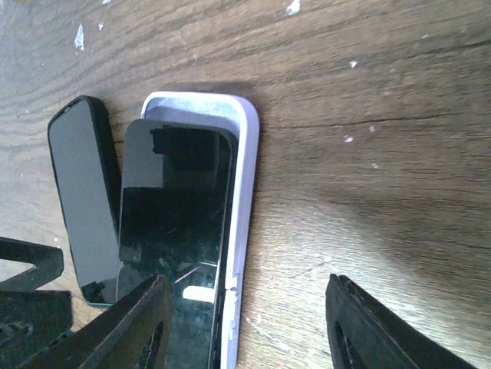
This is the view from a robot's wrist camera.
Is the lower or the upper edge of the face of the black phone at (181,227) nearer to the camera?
Upper.

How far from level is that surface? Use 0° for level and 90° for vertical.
7 degrees.

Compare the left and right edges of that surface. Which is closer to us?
Right.

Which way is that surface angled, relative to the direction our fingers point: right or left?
Left.

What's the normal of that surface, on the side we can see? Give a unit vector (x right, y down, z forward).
(-0.49, 0.09, -0.87)

